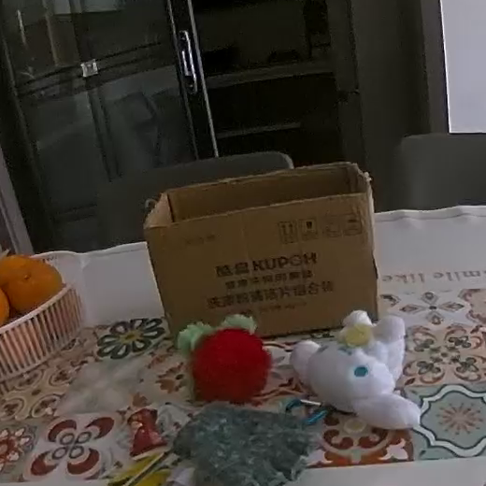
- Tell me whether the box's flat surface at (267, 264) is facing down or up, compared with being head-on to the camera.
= down
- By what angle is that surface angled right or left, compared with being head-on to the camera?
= 0 degrees
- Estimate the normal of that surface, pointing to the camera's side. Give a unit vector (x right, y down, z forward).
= (-0.05, 0.37, -0.93)
